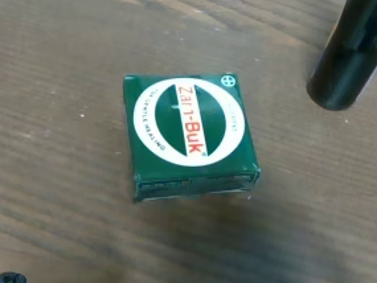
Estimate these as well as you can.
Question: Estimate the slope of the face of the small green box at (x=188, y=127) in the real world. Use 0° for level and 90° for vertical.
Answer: 2 degrees

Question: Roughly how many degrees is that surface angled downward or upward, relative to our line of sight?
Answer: Up by 34 degrees

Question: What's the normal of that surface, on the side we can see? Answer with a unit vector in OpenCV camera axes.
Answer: x=0.10, y=-0.53, z=-0.84

